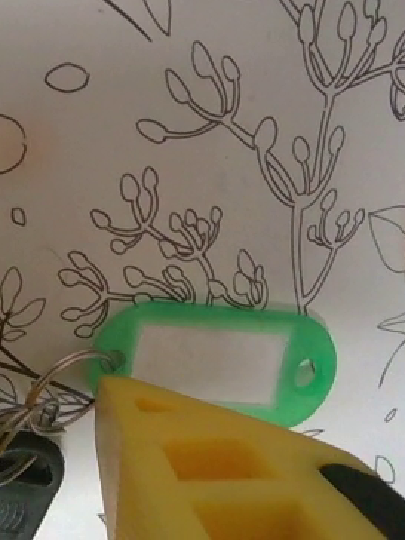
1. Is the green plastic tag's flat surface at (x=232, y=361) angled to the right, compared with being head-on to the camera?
yes
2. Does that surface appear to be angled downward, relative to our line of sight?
yes
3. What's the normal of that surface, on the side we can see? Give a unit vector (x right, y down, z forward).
(0.46, 0.42, -0.78)
